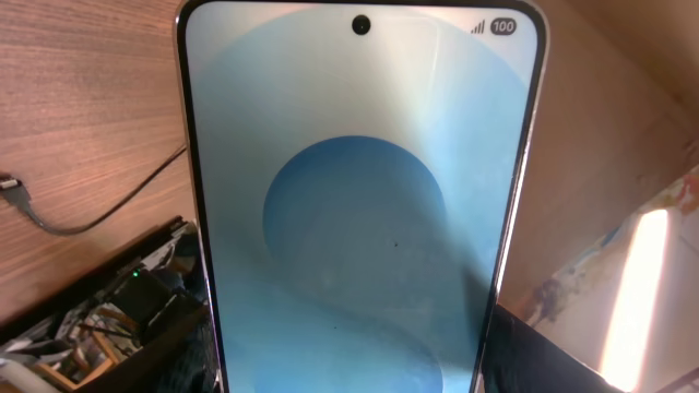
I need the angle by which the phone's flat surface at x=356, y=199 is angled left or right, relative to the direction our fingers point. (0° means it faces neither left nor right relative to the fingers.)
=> 1 deg left
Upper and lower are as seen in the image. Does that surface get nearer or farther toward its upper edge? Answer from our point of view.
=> nearer
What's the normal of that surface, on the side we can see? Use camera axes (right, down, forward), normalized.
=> x=-0.02, y=0.33, z=-0.94
